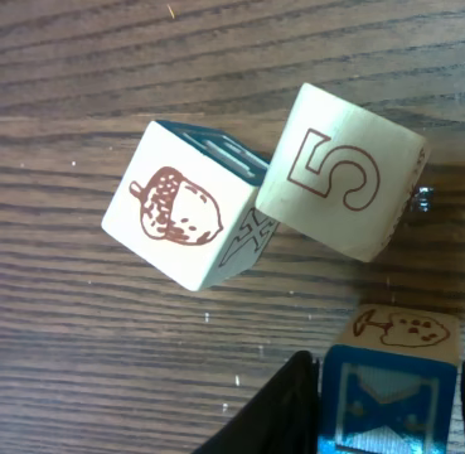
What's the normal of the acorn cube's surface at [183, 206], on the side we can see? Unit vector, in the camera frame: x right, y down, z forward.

(-0.49, 0.12, -0.87)

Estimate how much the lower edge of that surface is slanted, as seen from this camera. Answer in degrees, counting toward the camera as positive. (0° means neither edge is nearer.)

-5

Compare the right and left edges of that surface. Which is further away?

left

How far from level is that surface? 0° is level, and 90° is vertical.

1°

